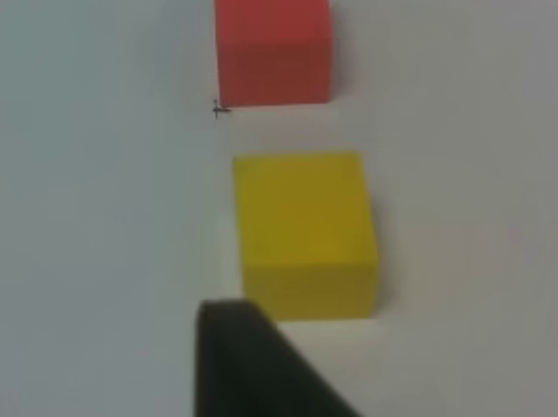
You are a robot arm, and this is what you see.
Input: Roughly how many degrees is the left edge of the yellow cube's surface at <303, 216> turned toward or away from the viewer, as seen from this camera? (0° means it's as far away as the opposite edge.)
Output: 2 degrees toward
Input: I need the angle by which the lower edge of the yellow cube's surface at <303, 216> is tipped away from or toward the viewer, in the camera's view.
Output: 31 degrees toward
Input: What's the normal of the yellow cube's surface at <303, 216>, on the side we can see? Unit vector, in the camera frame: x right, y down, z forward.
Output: (0.02, -0.52, -0.85)
